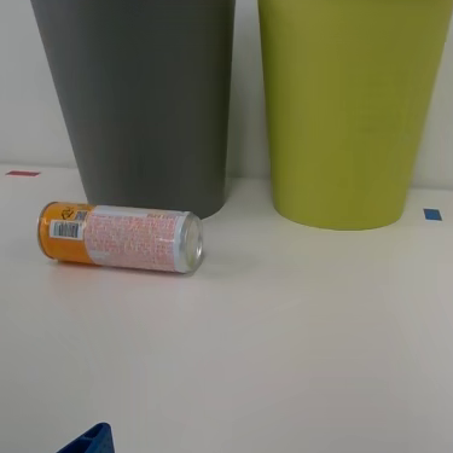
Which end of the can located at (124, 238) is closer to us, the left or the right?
the right end
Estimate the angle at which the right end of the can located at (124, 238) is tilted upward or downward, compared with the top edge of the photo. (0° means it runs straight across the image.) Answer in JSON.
{"direction": "down", "degrees": 6}
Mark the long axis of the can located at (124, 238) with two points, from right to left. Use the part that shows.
(202, 247) and (37, 229)
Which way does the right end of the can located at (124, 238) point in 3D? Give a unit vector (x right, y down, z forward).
[0.96, 0.09, -0.26]
